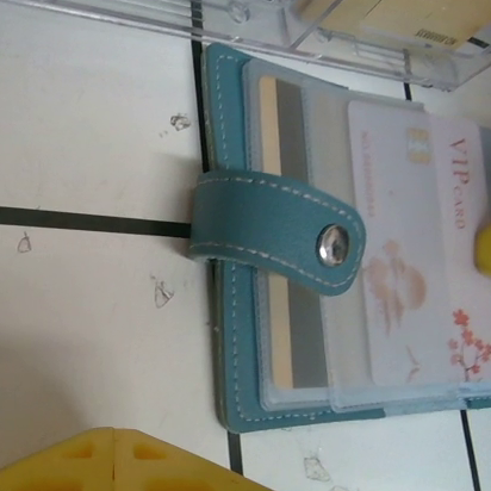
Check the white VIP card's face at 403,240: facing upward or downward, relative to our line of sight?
Up.

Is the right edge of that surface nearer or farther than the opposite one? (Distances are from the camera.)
Farther.

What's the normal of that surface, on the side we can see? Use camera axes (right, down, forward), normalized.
[0.64, -0.22, -0.73]

